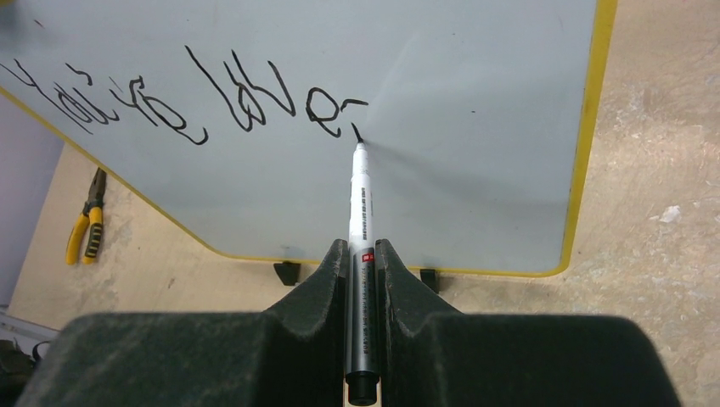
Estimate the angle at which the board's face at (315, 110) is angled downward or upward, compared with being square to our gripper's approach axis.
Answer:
downward by 11 degrees
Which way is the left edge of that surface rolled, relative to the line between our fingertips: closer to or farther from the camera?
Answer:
farther from the camera
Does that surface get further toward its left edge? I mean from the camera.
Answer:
yes
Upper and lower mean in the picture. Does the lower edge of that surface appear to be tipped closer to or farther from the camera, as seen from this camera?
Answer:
farther from the camera
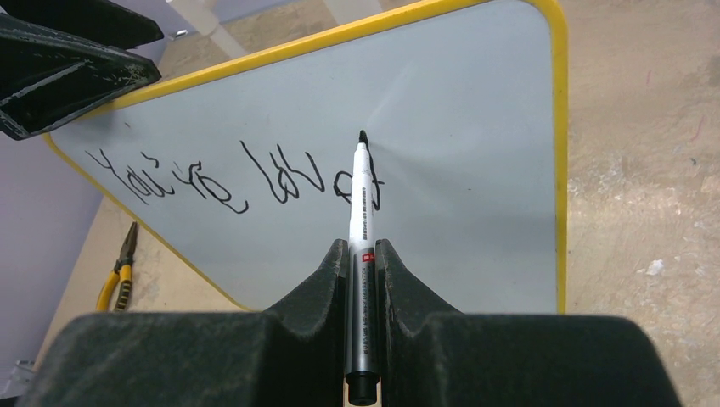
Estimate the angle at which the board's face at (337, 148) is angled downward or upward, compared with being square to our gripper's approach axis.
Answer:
downward by 3 degrees
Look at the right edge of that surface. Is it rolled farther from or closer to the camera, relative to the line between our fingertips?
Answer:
closer to the camera
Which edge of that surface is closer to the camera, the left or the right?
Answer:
the right edge
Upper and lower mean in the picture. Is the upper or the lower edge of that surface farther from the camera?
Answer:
the lower edge
